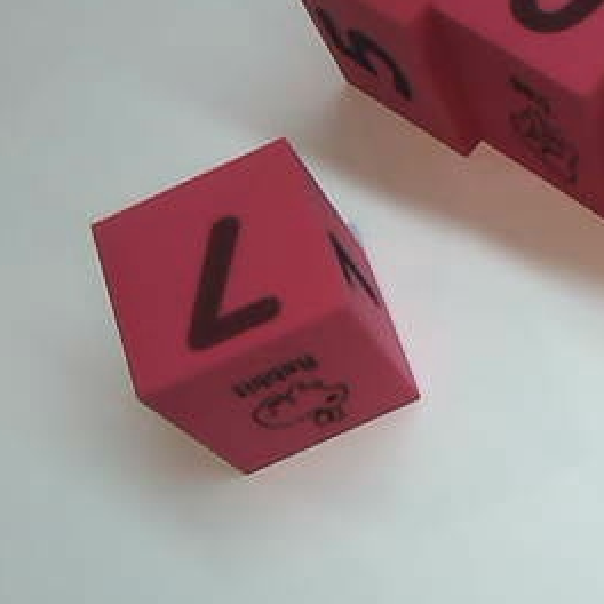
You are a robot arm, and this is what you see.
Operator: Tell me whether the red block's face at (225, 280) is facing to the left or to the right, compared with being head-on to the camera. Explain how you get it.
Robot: Normal (right, down, forward): (-0.37, -0.48, -0.79)
Result: Left.
